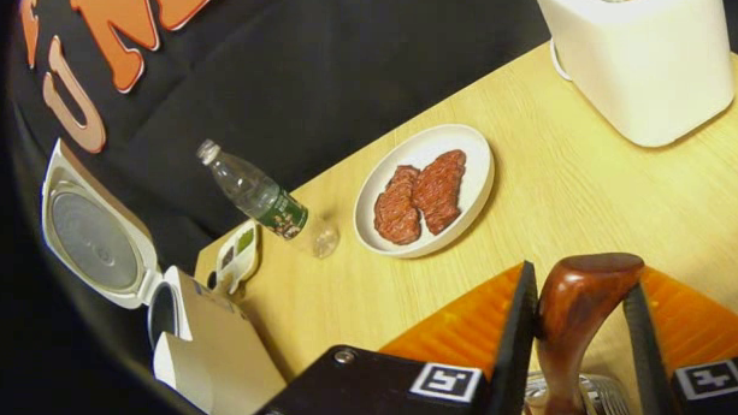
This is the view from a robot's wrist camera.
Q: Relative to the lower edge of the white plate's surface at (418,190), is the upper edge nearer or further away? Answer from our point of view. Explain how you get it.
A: Normal (right, down, forward): x=-0.66, y=-0.52, z=-0.54
Result: Further away
